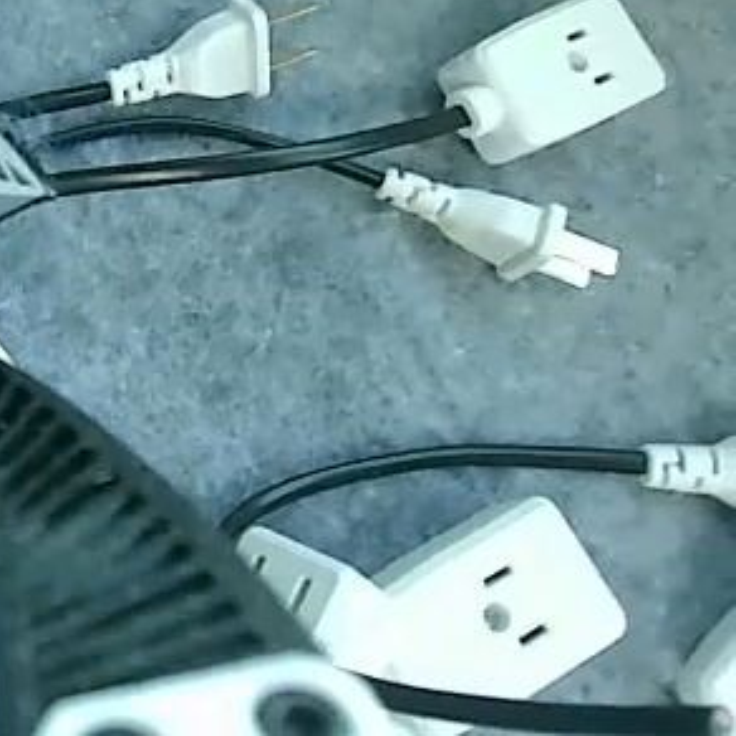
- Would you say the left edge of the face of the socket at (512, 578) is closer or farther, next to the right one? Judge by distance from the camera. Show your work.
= Normal (right, down, forward): [0.41, -0.19, -0.89]
Result: Closer.
